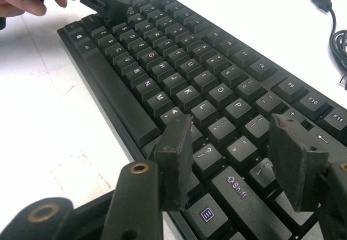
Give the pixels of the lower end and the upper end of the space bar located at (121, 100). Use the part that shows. (150, 141) and (89, 54)
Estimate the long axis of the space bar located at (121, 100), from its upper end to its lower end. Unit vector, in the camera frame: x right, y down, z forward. x=0.52, y=0.62, z=-0.60
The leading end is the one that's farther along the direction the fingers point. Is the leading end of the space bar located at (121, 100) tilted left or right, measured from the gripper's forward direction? Left.
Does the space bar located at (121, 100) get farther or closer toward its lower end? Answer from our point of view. Closer.
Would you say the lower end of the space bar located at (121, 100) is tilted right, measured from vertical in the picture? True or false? True.
